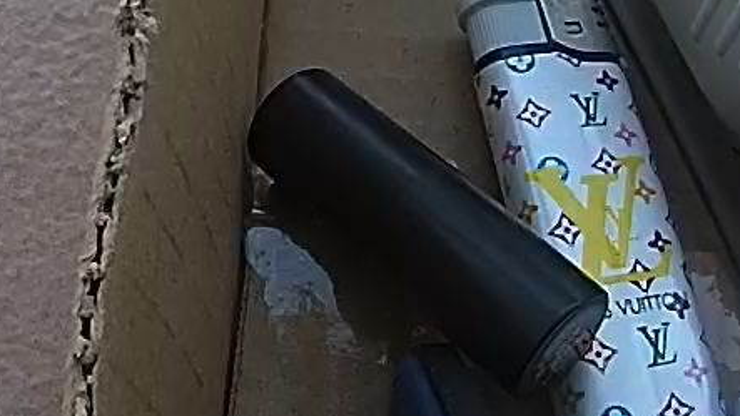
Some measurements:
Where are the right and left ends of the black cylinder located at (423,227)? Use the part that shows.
(574,365) and (271,90)
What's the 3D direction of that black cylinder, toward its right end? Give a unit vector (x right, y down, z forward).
[0.65, 0.60, -0.46]
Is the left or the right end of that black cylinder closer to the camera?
Right
